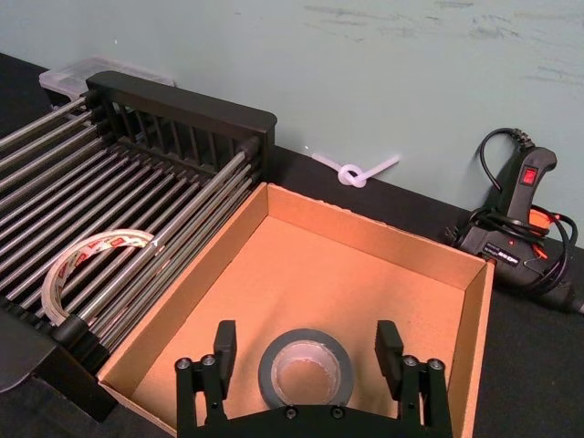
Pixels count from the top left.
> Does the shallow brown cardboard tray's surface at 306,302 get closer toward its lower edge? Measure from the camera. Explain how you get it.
Normal (right, down, forward): (0.01, -0.70, -0.71)
Result: yep
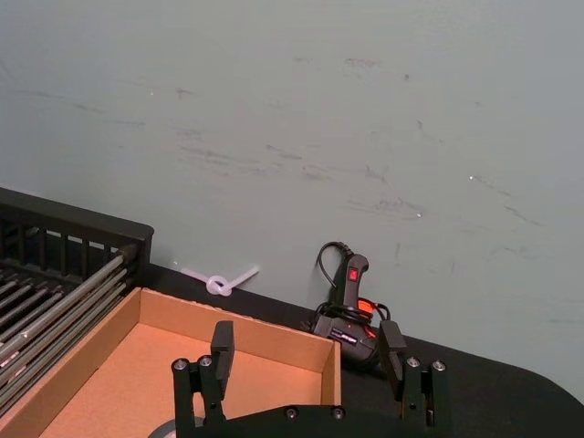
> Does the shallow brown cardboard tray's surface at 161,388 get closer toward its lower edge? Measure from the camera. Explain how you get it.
Normal (right, down, forward): (0.22, -0.91, -0.35)
Result: yep
